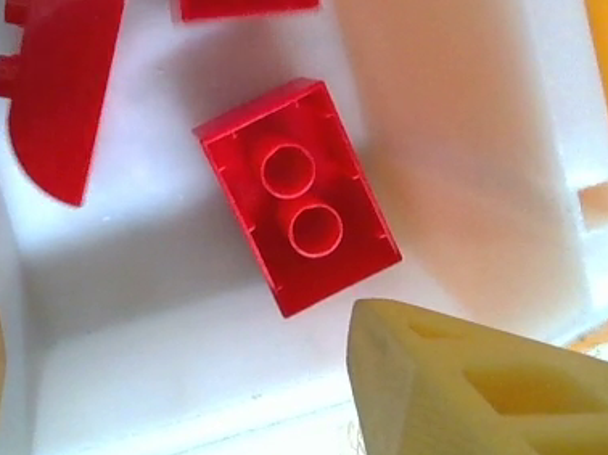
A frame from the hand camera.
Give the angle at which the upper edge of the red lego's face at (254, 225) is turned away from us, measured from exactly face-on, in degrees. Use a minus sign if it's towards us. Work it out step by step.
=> Normal (right, down, forward): x=0.19, y=0.27, z=-0.95
Result: -16
